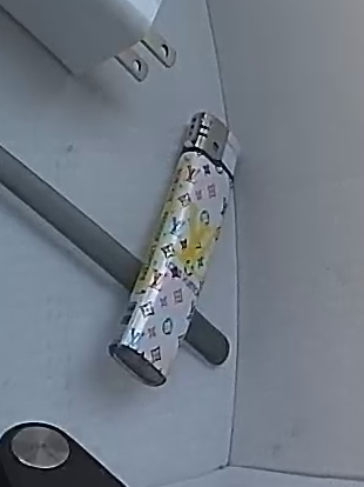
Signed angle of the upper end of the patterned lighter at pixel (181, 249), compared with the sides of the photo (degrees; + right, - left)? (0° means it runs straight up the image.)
18
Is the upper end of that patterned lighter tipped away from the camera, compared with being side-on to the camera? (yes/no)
Yes
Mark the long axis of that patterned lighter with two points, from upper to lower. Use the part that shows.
(217, 116) and (133, 379)
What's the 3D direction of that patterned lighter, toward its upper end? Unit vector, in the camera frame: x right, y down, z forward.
(0.27, -0.86, 0.44)
